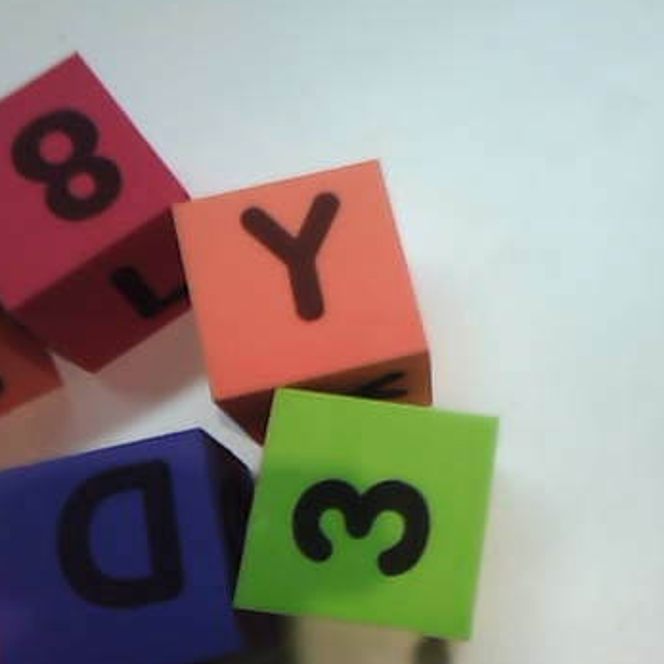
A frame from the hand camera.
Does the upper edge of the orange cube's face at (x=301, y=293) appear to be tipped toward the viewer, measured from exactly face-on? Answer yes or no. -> No
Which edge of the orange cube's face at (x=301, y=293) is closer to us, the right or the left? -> Right
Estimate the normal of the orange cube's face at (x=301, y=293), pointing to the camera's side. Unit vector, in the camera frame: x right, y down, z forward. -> [-0.13, -0.33, -0.93]
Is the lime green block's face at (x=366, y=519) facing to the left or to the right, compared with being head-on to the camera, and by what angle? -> 5° left
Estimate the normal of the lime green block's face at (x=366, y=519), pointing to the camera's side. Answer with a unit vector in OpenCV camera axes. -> [-0.12, -0.34, -0.93]
